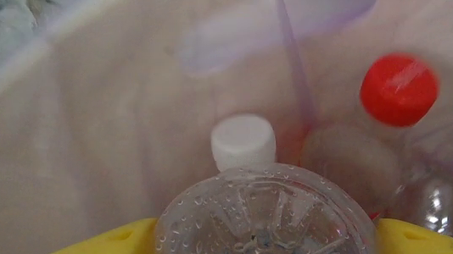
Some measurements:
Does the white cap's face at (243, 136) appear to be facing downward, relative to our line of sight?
no
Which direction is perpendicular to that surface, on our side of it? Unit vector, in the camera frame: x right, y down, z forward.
[-0.04, -0.55, -0.83]
